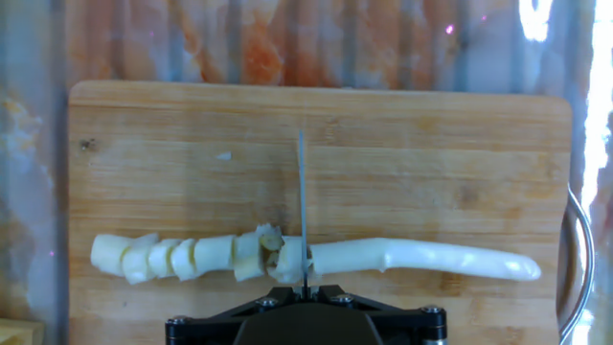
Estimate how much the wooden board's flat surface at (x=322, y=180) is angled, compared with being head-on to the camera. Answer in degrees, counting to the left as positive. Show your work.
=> Normal (right, down, forward): [0.03, 0.03, -1.00]
Result: -4
